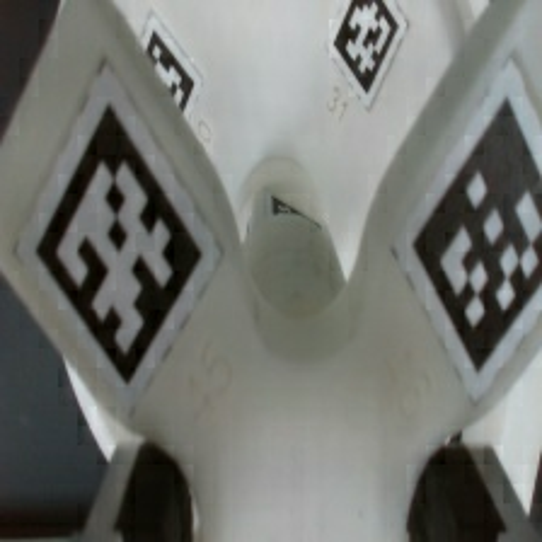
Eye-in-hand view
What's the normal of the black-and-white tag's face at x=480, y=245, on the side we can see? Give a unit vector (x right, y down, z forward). (0.00, 0.37, -0.93)
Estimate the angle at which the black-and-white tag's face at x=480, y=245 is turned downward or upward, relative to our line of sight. 22 degrees down.
